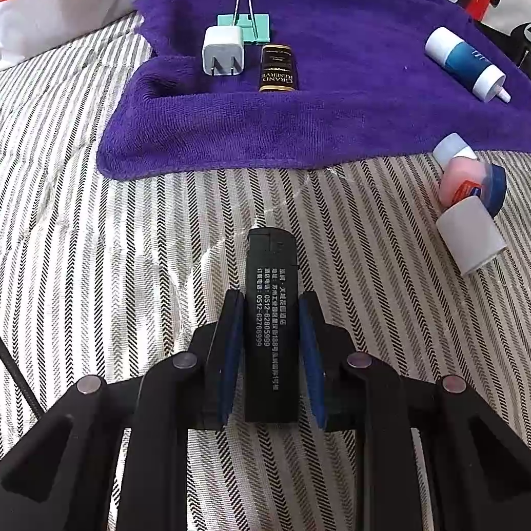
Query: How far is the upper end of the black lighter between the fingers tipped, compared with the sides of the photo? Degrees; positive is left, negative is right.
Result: -1
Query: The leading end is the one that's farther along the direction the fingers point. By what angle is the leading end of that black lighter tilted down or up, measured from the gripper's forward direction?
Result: 47° up
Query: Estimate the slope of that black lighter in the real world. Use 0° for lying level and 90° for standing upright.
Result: 3°
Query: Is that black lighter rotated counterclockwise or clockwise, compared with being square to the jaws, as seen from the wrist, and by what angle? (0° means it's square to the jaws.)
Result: 1° clockwise
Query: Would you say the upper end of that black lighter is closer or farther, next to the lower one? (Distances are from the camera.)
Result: Farther
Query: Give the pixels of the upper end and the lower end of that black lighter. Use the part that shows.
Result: (273, 227) and (271, 424)
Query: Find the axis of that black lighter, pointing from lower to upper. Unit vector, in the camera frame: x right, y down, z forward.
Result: [0.02, -0.94, 0.33]
